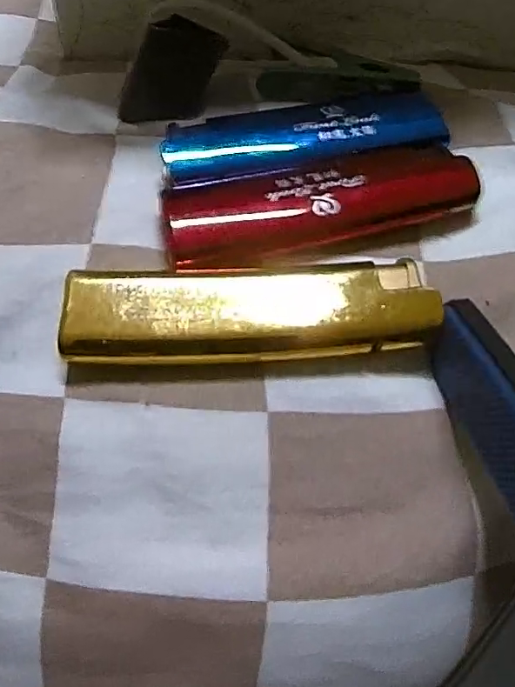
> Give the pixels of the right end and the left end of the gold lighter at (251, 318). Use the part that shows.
(444, 302) and (57, 320)
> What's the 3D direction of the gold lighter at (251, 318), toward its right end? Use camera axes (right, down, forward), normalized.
(0.99, -0.05, 0.12)
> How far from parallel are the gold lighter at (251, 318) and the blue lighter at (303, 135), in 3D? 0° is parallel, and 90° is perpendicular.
12 degrees
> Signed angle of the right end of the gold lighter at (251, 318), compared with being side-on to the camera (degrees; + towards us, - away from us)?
-7
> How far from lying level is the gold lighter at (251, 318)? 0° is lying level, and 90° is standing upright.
1 degree
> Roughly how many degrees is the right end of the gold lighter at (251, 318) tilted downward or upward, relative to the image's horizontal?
up by 3 degrees
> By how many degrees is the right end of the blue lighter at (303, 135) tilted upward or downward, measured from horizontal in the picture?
up by 10 degrees
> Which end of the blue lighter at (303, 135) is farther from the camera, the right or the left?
right
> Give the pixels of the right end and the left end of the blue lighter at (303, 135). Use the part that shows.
(445, 109) and (160, 161)
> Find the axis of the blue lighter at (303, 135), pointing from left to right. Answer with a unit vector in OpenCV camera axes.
(0.95, -0.24, 0.19)
